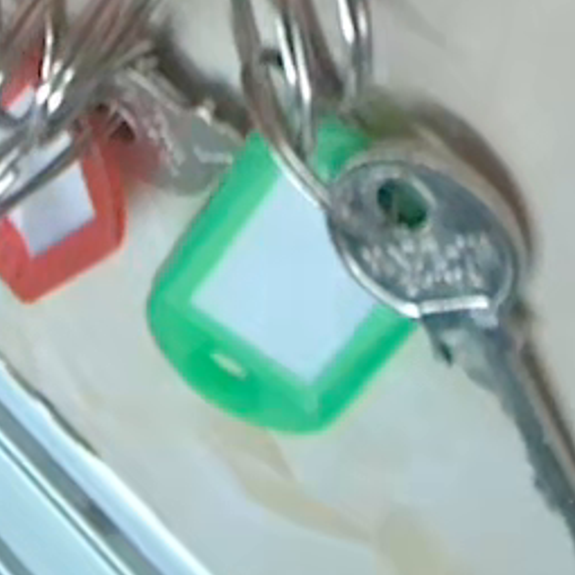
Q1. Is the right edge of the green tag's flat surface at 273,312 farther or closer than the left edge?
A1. Closer

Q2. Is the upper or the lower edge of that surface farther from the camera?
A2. Lower

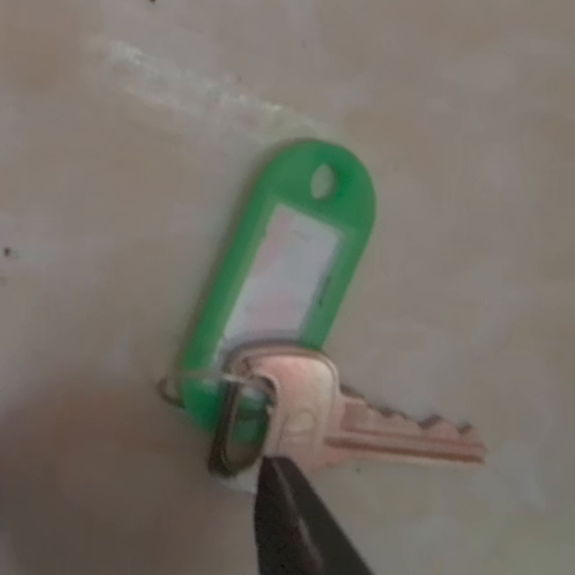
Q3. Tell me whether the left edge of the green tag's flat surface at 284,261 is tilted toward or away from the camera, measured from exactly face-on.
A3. Toward

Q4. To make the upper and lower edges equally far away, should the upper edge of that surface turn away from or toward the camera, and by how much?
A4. Turn it away from the camera by 19 deg

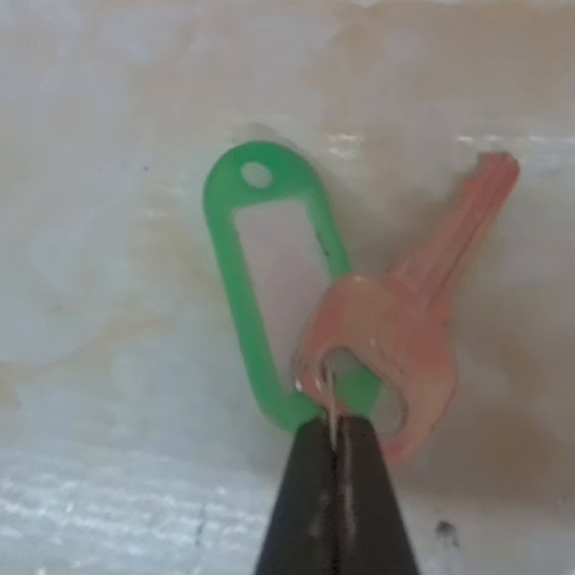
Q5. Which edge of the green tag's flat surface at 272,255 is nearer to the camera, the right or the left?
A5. Right

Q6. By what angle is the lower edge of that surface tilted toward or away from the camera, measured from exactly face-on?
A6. Away by 9 deg

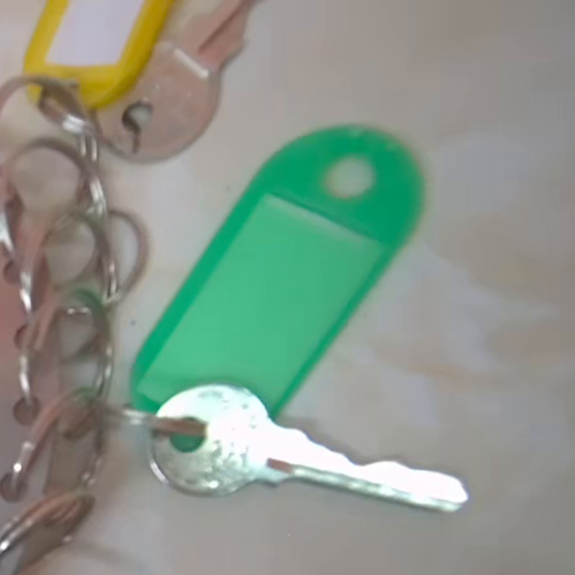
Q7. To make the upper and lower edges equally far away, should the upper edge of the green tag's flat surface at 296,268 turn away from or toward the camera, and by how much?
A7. Turn it toward the camera by 23 deg

